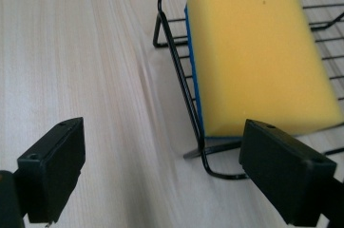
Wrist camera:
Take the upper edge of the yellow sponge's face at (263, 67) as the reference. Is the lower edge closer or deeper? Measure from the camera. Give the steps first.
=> Normal (right, down, forward): (0.18, -0.34, -0.92)
Result: Closer.
